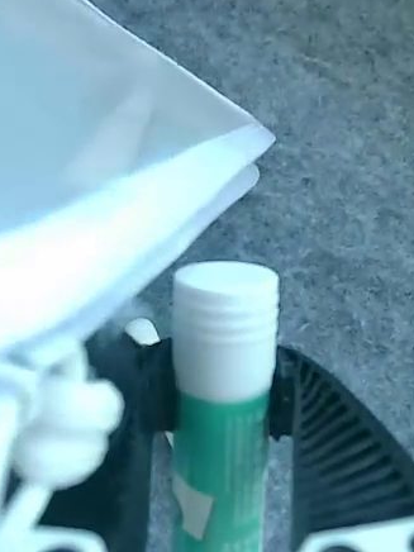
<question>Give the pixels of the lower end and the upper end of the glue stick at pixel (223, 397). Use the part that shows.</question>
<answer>(220, 551) and (225, 262)</answer>
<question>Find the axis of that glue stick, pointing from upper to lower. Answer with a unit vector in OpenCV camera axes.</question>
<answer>x=-0.01, y=0.99, z=0.15</answer>
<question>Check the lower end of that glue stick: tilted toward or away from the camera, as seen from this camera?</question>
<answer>away from the camera</answer>
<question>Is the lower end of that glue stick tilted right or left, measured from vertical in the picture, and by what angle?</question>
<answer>1 degree left</answer>
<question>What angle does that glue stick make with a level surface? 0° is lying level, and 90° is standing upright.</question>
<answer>25 degrees</answer>
